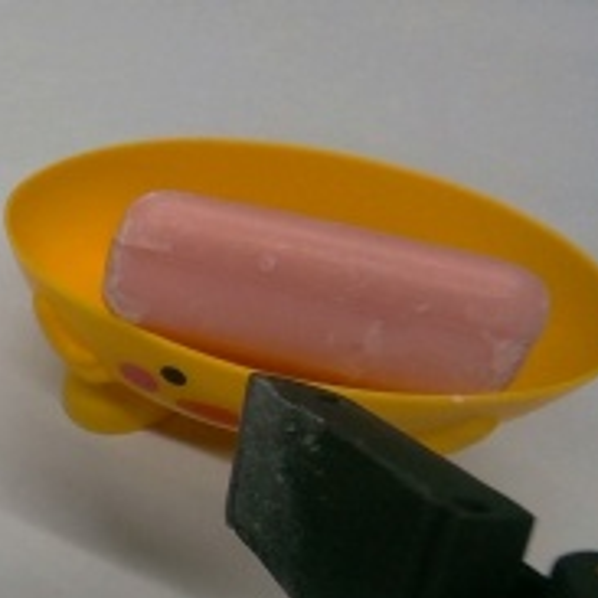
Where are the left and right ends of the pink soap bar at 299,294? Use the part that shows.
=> 111,251 and 533,347
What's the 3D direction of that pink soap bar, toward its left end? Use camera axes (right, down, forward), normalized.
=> (-0.95, -0.27, -0.15)
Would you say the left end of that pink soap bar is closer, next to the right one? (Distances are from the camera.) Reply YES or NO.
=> YES
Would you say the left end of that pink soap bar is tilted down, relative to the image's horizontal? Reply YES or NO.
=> NO
